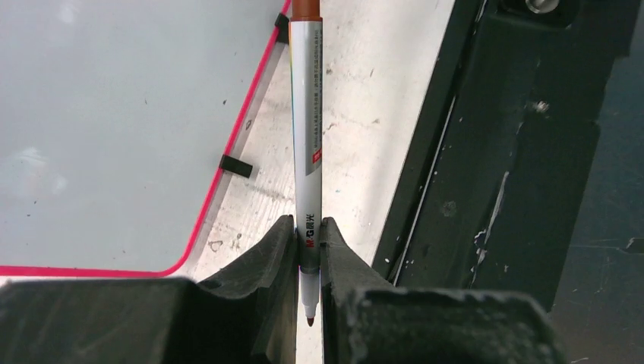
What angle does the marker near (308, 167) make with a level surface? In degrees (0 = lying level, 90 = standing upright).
27°.
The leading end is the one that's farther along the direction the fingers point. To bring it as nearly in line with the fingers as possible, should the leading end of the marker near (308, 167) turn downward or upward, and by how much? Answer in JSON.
{"turn": "down", "degrees": 59}
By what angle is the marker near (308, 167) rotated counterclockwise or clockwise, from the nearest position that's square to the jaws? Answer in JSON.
{"direction": "CCW", "degrees": 1}
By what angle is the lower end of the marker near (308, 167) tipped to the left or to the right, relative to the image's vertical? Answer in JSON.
{"direction": "right", "degrees": 1}
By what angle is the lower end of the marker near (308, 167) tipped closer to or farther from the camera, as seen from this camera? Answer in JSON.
{"direction": "farther", "degrees": 21}
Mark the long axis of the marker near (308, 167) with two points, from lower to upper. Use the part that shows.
(312, 325) and (304, 0)
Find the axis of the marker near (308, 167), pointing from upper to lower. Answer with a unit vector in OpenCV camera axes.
(0.01, 0.94, 0.33)
